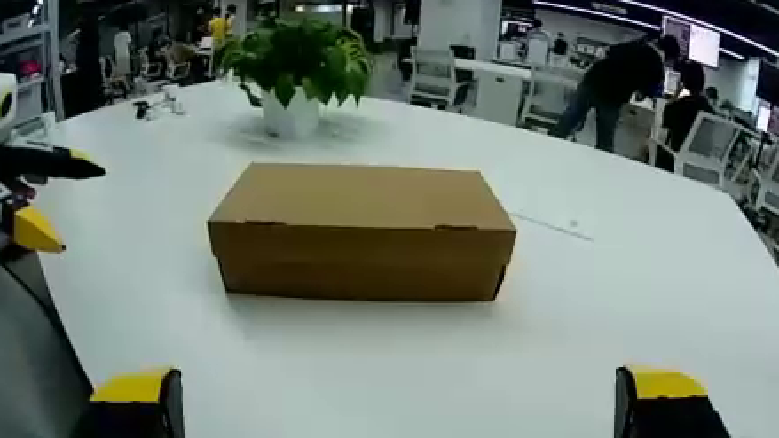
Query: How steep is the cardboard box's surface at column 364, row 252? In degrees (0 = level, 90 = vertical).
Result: 88°
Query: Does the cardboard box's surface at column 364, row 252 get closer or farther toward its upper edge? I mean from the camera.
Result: closer
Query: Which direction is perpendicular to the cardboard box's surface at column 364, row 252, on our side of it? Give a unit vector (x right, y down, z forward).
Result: (0.03, 0.51, -0.86)
